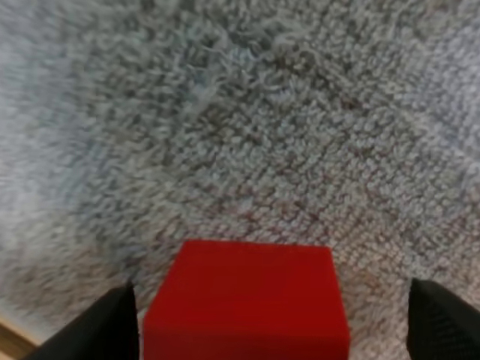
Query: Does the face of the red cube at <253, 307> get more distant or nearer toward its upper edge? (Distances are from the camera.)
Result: More distant
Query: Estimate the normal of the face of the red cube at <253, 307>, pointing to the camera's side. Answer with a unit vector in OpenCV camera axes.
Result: x=0.02, y=-0.94, z=-0.34
